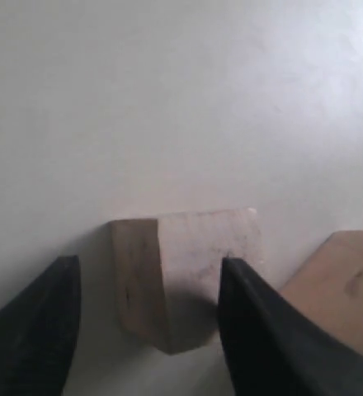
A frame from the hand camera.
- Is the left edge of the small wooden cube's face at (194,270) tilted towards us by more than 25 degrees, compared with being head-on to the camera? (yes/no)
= Yes
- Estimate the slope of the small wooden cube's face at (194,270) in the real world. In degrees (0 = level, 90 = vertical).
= 6 degrees
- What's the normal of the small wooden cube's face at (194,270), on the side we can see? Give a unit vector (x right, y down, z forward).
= [0.57, -0.15, -0.81]
